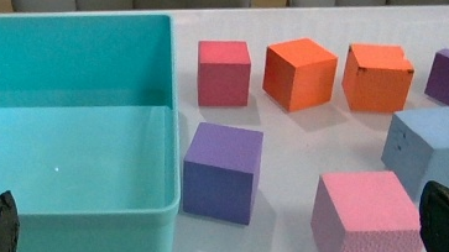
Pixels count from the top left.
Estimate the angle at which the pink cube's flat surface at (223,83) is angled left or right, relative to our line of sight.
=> Right by 2°.
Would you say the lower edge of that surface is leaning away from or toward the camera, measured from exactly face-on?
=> Away.
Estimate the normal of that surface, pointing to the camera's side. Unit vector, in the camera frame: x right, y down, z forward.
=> (0.02, 0.58, -0.81)
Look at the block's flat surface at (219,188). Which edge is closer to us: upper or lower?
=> Upper.
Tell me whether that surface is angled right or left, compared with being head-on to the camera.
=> Left.
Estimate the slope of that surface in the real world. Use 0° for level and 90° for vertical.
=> 88°.
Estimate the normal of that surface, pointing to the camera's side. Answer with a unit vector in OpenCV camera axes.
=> (-0.19, 0.58, -0.79)
